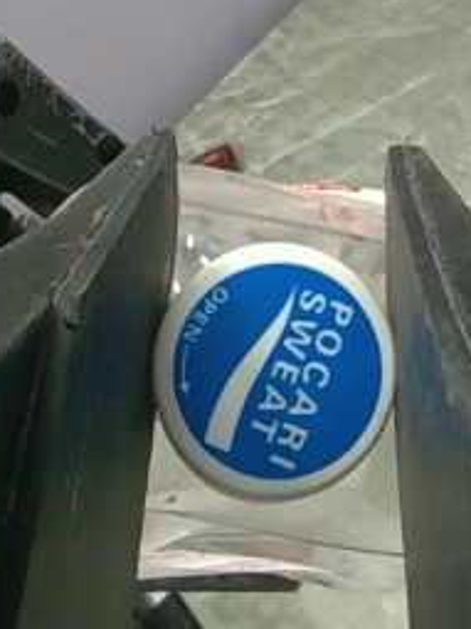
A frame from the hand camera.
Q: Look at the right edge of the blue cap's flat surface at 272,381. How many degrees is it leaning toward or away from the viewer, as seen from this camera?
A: 0 degrees.
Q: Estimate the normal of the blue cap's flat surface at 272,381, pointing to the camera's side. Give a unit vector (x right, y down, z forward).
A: (-0.04, -0.04, -1.00)
